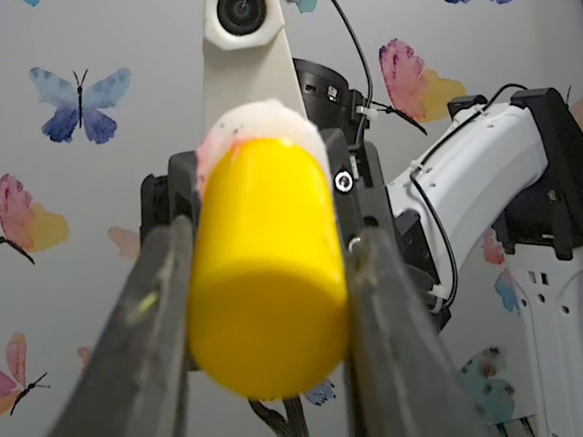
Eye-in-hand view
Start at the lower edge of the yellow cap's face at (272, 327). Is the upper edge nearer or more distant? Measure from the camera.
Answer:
nearer
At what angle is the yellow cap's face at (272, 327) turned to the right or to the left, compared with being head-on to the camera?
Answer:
5 deg right
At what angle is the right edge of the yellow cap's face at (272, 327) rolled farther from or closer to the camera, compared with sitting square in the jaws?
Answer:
3 deg farther
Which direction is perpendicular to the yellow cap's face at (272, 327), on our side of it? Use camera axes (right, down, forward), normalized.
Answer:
(0.10, 0.52, -0.85)
